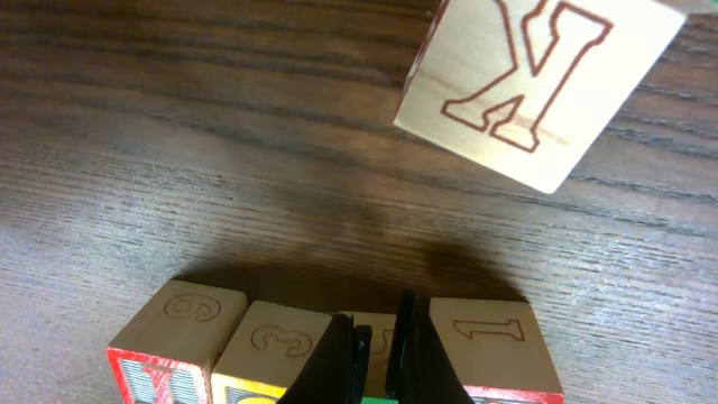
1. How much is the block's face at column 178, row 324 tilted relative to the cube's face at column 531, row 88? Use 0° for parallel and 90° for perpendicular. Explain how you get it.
Normal (right, down, forward): x=0.08, y=-0.85, z=-0.53
Other normal: x=-0.14, y=0.44, z=-0.89
Result: 85 degrees.
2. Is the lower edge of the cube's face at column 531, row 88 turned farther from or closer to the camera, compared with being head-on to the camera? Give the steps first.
Normal (right, down, forward): x=-0.14, y=0.44, z=-0.89
Result: Farther from the camera.
